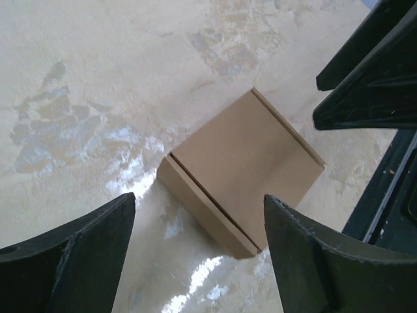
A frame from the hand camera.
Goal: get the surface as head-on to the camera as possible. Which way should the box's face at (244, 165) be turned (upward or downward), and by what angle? turn it 21 degrees down
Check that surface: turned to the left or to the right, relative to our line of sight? right
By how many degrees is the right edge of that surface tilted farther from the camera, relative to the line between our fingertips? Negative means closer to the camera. 18
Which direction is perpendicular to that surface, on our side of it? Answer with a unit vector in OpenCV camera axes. x=0.30, y=-0.35, z=-0.89
